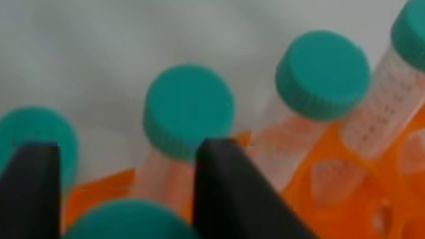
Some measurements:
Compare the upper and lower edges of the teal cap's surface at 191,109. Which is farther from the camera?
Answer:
The upper edge
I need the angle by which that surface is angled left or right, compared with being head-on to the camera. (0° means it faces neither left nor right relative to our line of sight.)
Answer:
10° right
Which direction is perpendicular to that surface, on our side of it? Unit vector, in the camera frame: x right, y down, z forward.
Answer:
(0.17, -0.45, -0.88)
